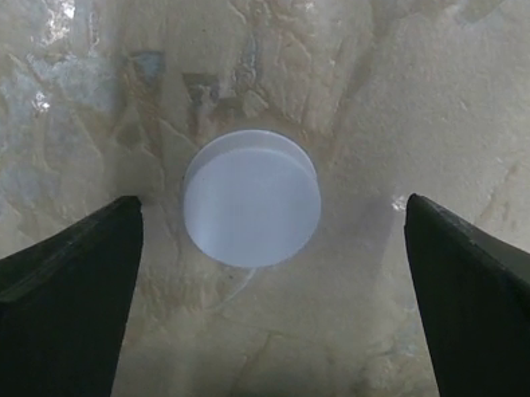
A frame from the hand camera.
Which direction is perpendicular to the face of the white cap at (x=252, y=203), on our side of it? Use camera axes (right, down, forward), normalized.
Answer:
x=0.05, y=0.40, z=-0.92
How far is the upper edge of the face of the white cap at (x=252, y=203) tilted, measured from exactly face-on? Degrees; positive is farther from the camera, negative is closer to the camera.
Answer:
-24
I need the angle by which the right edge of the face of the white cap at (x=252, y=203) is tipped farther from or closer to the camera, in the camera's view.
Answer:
farther by 2°
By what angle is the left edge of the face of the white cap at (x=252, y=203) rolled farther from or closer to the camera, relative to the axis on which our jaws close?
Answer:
closer by 4°
